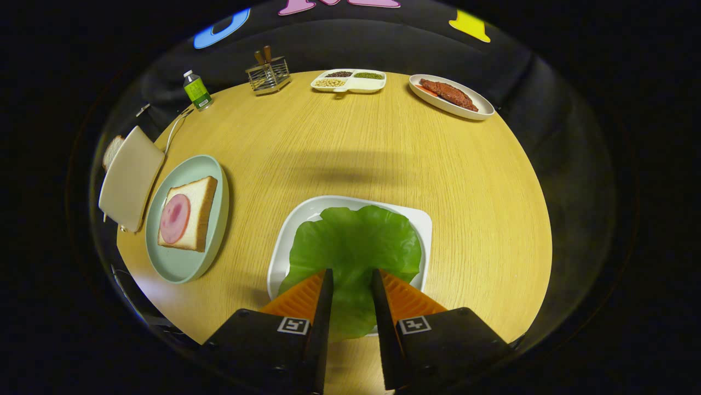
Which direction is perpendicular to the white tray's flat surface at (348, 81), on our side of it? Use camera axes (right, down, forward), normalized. (-0.04, -0.44, -0.90)
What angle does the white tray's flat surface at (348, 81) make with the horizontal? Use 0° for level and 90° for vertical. 1 degree
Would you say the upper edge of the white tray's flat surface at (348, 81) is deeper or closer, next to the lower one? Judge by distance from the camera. deeper
